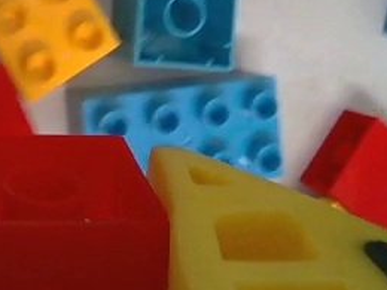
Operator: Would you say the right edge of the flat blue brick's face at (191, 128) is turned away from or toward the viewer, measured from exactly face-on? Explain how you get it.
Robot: Normal (right, down, forward): [0.46, 0.18, -0.87]
Result: Away.
